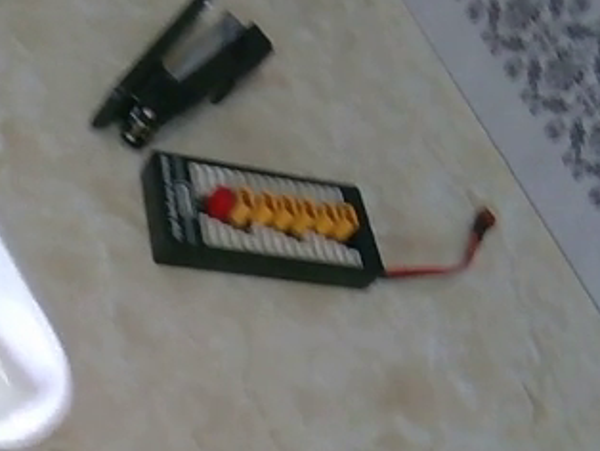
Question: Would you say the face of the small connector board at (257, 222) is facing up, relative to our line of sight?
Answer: Yes.

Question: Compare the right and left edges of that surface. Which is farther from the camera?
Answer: The right edge.

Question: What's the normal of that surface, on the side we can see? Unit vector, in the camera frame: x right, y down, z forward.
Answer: [0.52, -0.57, -0.64]

